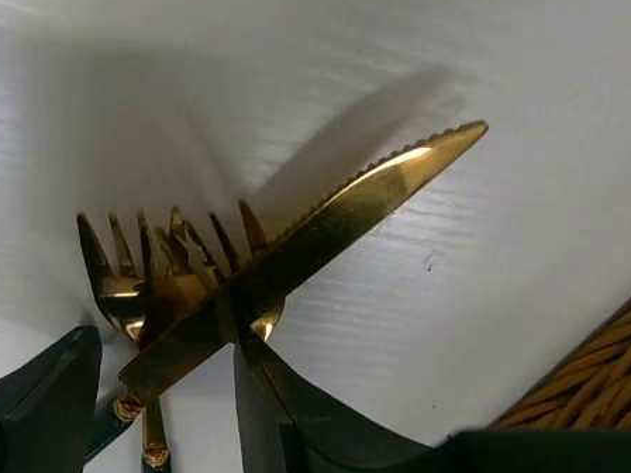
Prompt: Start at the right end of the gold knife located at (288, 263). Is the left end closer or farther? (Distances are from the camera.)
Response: farther

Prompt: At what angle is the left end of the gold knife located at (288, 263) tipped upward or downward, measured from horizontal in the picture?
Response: 39 degrees down

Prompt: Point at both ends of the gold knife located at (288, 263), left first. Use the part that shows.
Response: (121, 396) and (476, 113)

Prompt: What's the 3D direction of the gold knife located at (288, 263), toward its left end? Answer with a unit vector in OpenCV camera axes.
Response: [-0.76, 0.62, 0.18]

